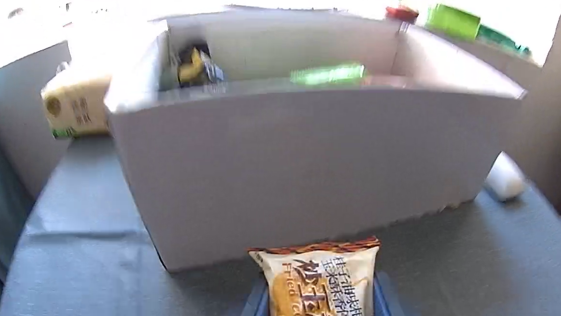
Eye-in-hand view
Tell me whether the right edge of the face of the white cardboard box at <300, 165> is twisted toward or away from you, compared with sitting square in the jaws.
Away from me.
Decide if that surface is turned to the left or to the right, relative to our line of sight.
To the right.
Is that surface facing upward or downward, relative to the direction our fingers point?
Downward.
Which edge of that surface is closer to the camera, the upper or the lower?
The upper edge.
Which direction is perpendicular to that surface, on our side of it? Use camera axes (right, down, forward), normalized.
x=0.26, y=0.58, z=-0.78
